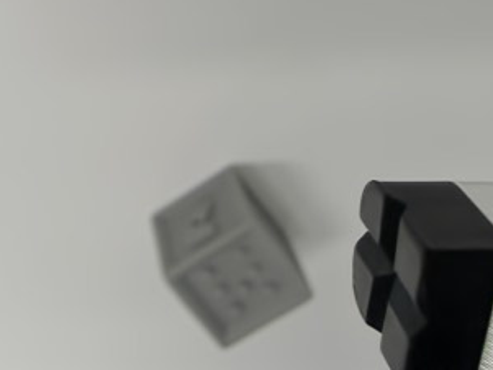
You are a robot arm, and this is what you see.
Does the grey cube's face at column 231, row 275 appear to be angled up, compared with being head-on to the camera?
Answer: No
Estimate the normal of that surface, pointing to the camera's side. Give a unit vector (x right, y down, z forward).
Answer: (0.22, 0.54, -0.81)
